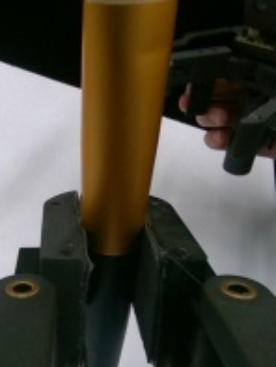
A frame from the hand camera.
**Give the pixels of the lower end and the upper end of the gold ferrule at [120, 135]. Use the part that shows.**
[113, 255] and [127, 0]

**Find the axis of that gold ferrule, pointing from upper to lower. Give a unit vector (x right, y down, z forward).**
(-0.07, 0.89, 0.46)

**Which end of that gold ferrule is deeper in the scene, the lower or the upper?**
Lower

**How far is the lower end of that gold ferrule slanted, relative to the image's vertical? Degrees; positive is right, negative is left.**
-3

